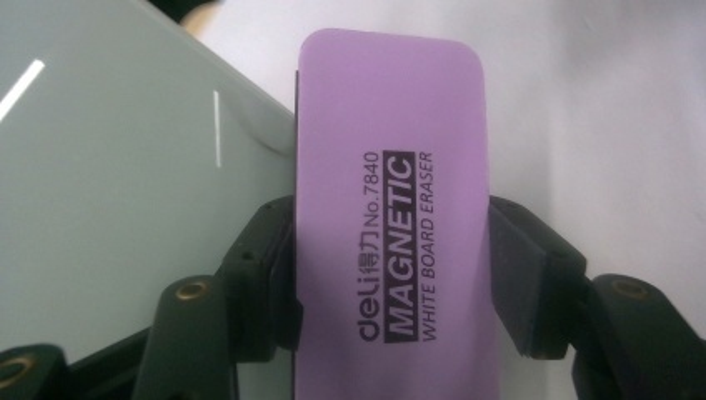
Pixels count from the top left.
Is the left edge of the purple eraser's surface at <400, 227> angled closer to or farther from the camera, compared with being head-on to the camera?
Closer.
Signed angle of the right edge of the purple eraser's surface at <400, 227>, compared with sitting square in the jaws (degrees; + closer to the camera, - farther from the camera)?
-9
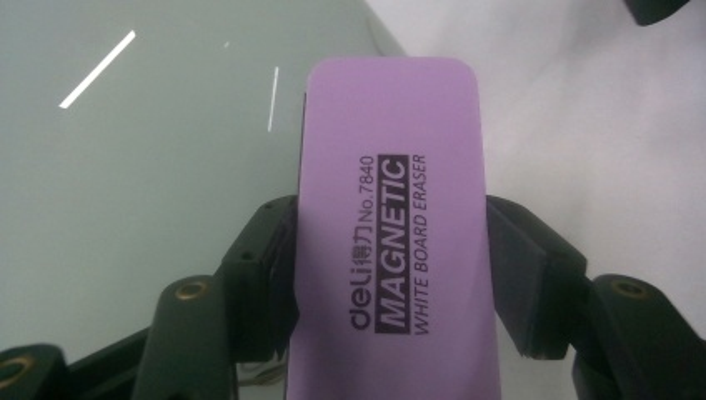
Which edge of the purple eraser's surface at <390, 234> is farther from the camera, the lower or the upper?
Upper.
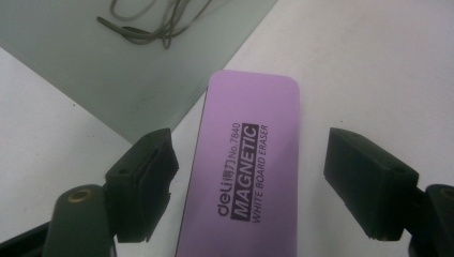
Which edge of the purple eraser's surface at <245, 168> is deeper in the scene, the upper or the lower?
Upper.
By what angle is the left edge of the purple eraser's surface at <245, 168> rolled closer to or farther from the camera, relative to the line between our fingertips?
Closer by 1 degree.
